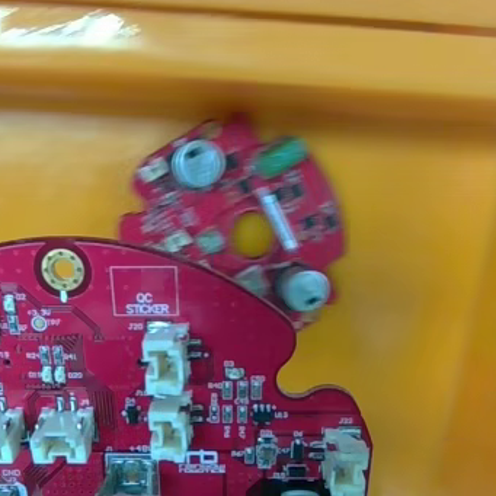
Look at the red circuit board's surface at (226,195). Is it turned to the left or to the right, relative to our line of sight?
Right
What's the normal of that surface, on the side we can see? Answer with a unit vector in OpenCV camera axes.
x=0.21, y=0.16, z=-0.96
